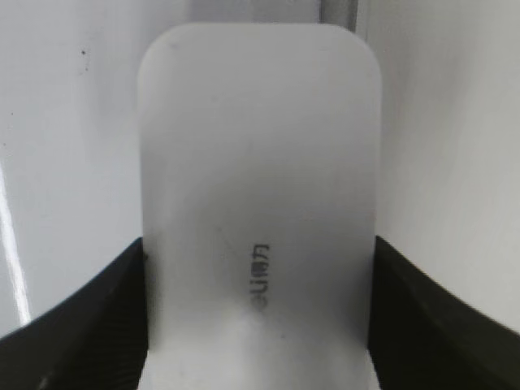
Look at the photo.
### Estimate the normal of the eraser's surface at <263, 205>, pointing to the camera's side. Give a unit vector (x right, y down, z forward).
(0.00, 0.14, -0.99)

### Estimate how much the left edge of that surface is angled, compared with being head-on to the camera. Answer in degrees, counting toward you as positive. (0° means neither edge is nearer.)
0

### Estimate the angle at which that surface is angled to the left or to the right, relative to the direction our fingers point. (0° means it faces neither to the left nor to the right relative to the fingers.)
left by 2°

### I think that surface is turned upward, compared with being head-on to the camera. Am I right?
no

